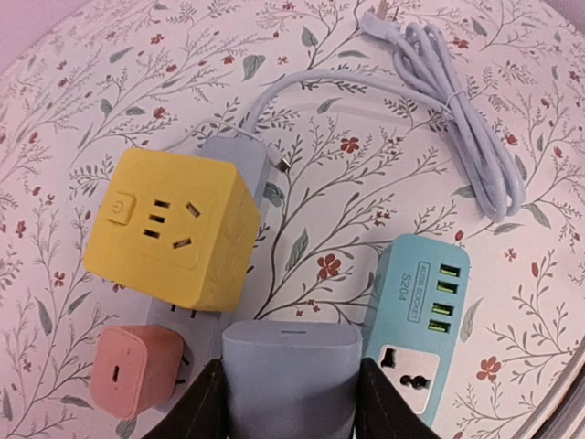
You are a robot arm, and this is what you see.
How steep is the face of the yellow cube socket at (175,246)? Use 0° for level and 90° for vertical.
1°
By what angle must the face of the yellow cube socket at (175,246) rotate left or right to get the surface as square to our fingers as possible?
turn it right by 5°
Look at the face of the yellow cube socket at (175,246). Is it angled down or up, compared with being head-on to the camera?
up
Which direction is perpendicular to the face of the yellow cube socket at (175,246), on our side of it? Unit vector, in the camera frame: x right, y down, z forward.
(-0.05, -0.30, -0.95)
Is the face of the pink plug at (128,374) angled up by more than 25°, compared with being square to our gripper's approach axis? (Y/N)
Y
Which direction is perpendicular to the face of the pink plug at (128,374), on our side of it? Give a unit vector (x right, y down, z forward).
(-0.04, -0.27, -0.96)
